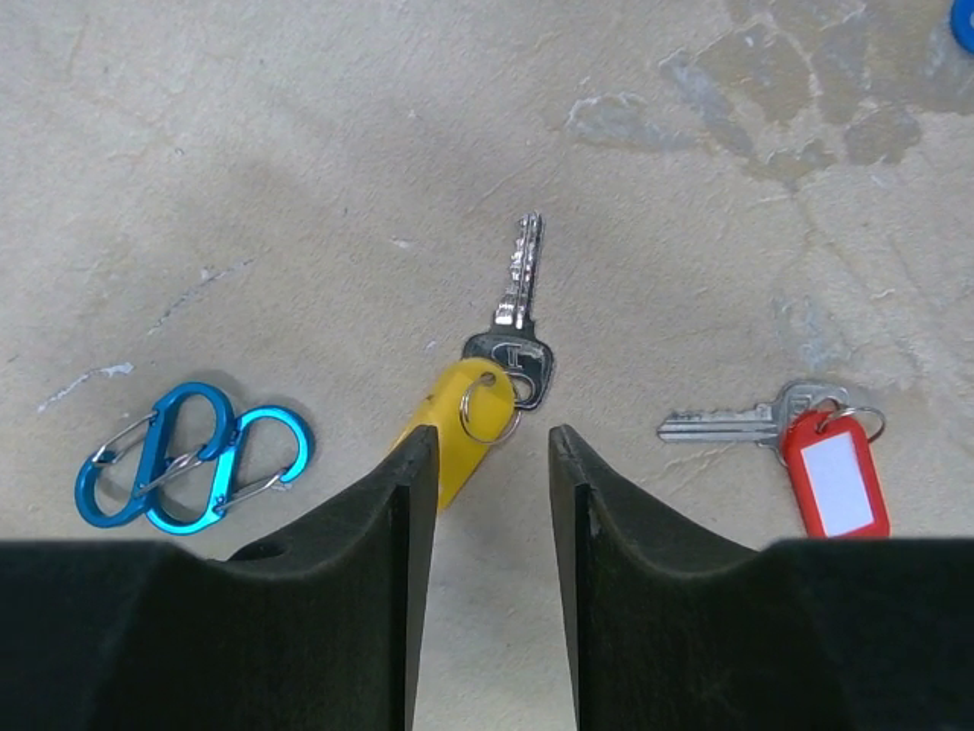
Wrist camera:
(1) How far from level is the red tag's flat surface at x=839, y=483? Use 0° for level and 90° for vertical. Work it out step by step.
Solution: Normal (right, down, forward): x=-0.03, y=0.18, z=-0.98
Up: x=-0.01, y=0.13, z=-0.99
Result: 3 deg.
